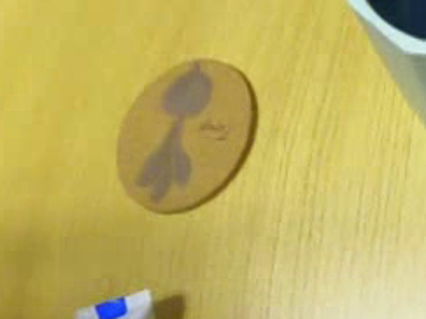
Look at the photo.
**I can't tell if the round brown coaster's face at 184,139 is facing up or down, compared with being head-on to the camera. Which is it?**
up

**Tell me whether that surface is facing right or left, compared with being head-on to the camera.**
left

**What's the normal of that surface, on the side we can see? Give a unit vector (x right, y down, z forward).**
x=-0.54, y=-0.33, z=-0.78

